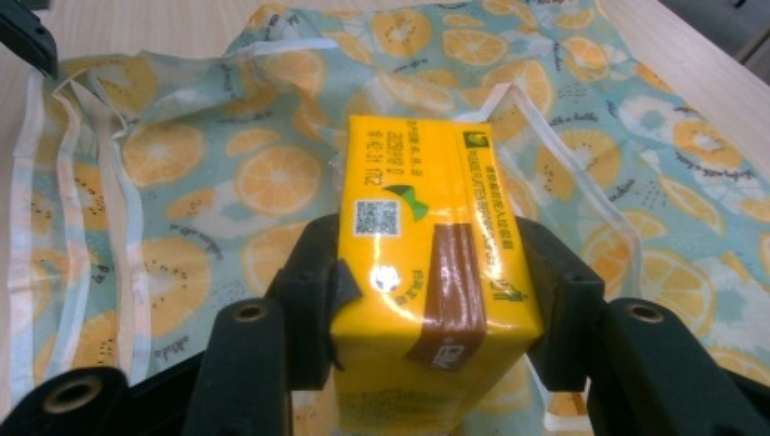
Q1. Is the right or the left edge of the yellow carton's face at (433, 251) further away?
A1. right

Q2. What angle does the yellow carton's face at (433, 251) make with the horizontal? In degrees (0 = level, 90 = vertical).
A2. 2°

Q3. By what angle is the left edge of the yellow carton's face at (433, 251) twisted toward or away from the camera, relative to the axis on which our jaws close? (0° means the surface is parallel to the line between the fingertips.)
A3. toward by 4°

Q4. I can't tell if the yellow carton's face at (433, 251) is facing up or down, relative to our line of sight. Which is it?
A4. up

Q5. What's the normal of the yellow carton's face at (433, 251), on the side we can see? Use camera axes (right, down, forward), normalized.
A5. (0.08, -0.60, -0.80)

